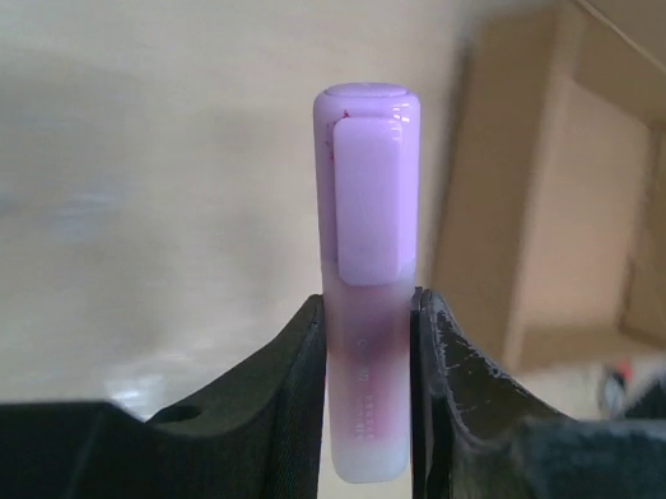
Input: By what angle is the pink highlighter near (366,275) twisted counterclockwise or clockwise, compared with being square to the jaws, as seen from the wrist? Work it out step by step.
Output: Ends: upper (362,84); lower (371,482)
Axis, lower to upper (right, down, forward): x=-0.05, y=-0.87, z=-0.49
Fingers: x=0.08, y=-0.79, z=0.61
Result: 0°
